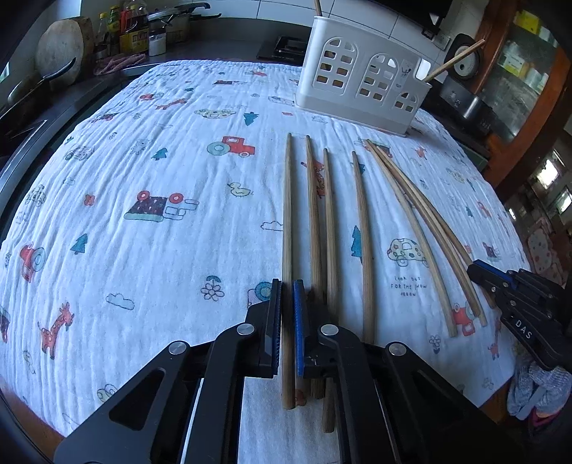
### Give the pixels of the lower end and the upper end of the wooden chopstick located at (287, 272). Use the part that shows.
(287, 409) and (288, 132)

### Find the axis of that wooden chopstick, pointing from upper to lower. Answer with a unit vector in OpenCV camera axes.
[-0.01, 0.83, -0.56]

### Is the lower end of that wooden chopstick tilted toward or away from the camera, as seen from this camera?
toward

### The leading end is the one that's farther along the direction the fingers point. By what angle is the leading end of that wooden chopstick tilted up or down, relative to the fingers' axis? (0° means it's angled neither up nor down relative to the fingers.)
40° up

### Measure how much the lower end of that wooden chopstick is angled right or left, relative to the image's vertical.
0°

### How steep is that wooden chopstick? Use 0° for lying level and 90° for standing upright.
0°

